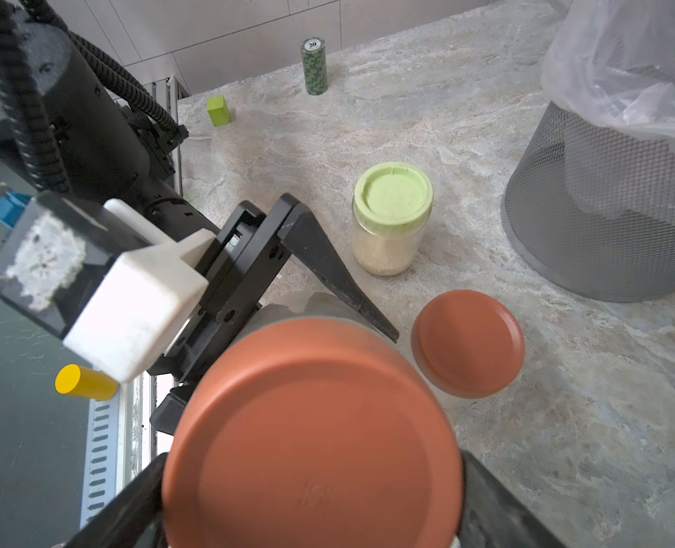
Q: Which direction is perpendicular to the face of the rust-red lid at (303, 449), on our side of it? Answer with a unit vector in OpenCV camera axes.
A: (0.14, 0.11, -0.98)
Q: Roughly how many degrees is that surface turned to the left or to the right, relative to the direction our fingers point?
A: 3 degrees right
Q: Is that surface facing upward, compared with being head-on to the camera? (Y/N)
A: N
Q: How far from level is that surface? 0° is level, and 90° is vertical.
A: 36 degrees
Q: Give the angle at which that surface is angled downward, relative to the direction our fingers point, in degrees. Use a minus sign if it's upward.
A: -18
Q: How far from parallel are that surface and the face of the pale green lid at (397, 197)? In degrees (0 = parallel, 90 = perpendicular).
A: 43 degrees
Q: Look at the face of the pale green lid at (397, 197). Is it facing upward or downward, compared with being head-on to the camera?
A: up
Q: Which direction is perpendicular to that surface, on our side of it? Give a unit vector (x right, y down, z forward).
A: (-0.17, -0.53, -0.83)
